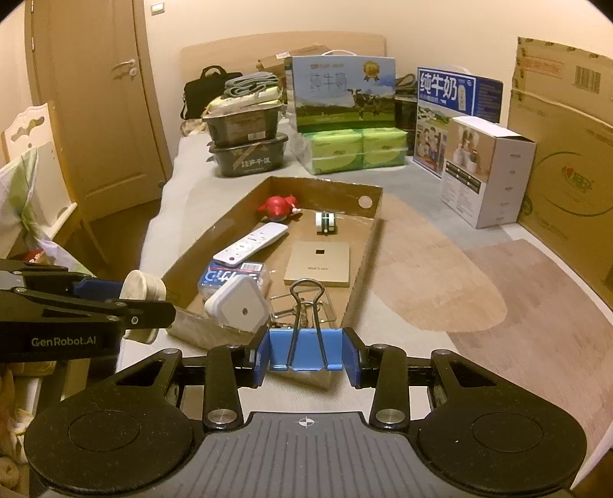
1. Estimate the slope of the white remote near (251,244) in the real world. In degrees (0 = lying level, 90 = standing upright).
12°
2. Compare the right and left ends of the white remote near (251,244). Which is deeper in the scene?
The right end
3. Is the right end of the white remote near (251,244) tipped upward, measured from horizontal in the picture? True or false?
True
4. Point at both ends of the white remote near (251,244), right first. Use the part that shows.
(285,223) and (217,265)
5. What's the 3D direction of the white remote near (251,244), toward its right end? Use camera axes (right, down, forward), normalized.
(0.47, -0.38, 0.80)
